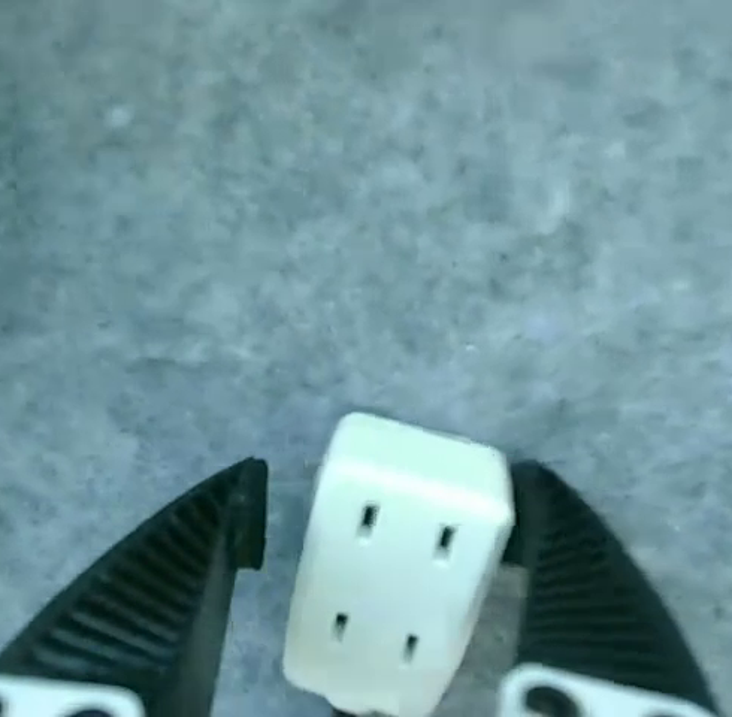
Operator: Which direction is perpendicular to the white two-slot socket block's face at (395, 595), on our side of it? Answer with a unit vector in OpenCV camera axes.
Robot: (-0.11, 0.29, -0.95)
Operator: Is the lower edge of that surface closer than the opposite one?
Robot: No.
